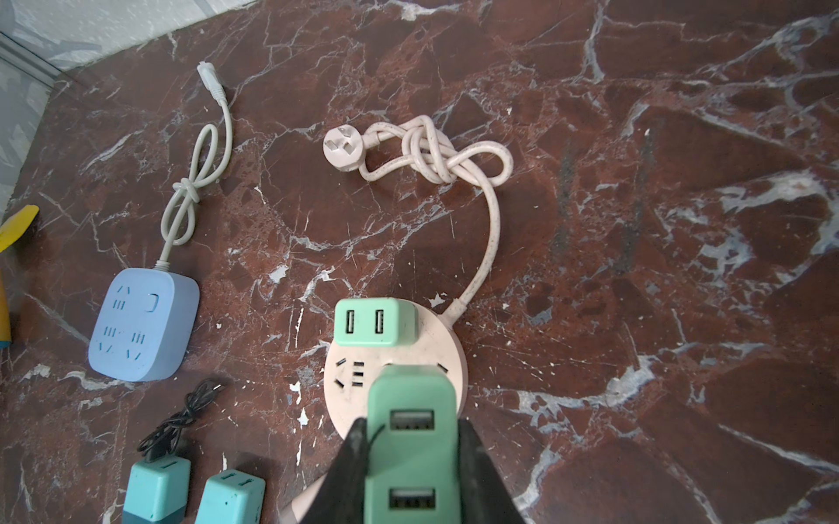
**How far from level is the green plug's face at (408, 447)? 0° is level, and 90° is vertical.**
16°.

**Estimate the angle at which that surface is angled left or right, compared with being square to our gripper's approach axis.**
2° left.

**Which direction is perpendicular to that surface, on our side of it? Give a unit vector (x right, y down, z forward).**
[0.02, -0.24, -0.97]

